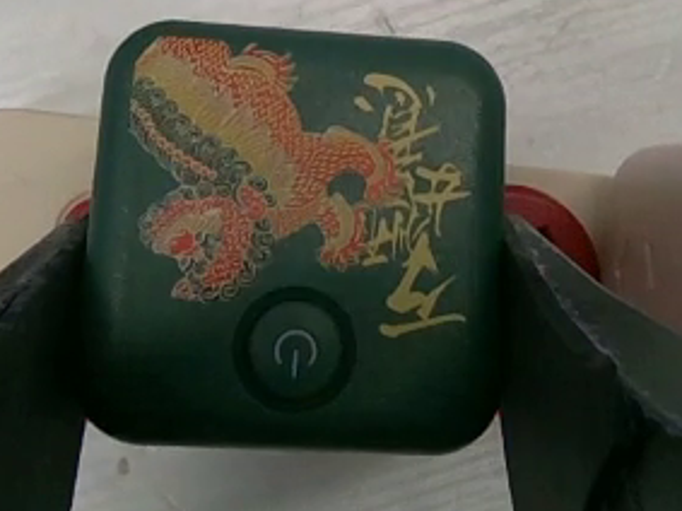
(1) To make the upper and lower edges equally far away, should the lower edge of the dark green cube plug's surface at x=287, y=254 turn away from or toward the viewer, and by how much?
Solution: turn it toward the viewer by 1°
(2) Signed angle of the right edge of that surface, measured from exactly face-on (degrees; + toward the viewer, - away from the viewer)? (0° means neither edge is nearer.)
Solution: 0
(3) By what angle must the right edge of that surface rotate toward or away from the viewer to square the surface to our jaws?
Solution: turn it toward the viewer by 3°
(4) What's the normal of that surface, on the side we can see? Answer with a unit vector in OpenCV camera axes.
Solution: (0.06, 0.02, -1.00)
